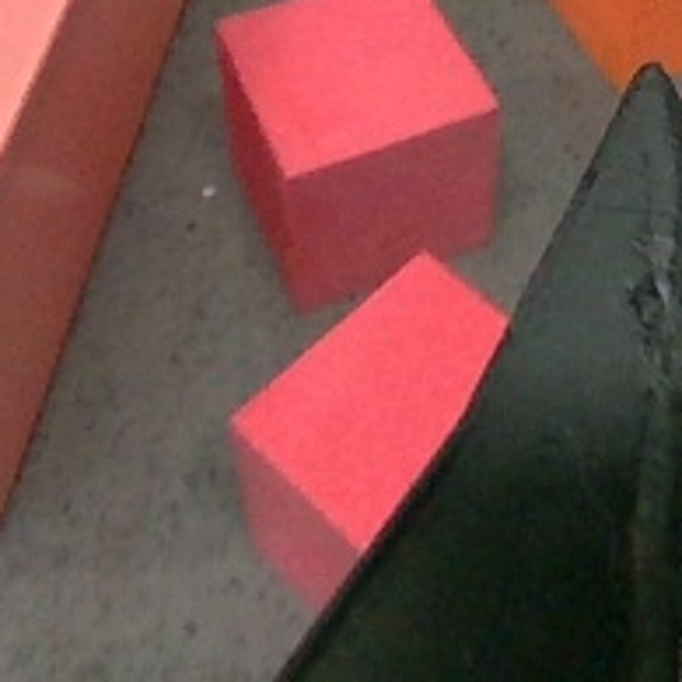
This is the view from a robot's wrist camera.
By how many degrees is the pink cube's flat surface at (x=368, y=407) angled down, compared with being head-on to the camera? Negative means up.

-31

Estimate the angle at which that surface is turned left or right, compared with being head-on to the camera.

Left by 3°.

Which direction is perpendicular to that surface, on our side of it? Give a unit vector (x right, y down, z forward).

[-0.06, -0.55, -0.83]

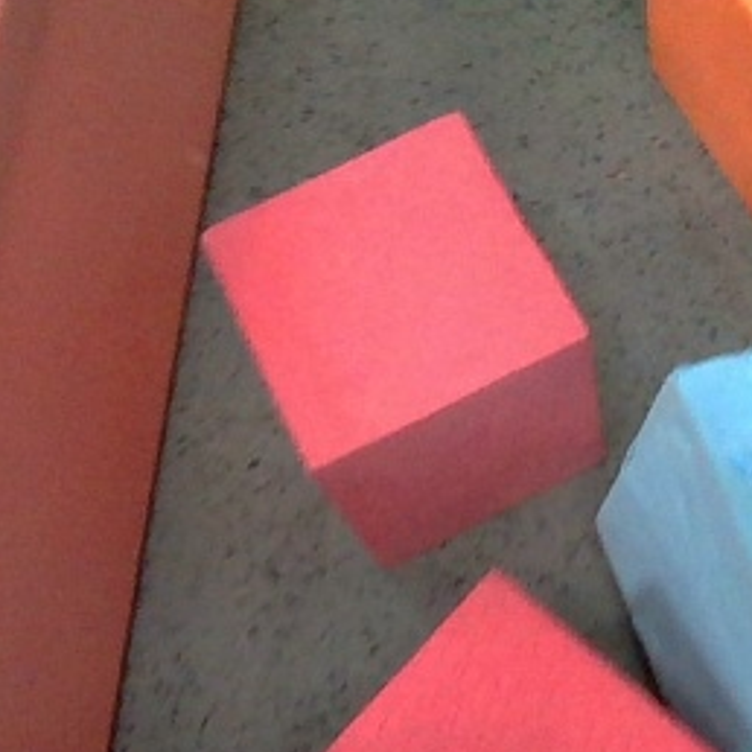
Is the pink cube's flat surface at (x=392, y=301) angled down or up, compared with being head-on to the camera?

Up.

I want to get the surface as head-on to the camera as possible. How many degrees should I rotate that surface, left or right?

Turn it right by 15°.

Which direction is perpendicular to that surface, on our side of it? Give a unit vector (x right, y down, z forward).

[-0.24, -0.50, -0.83]

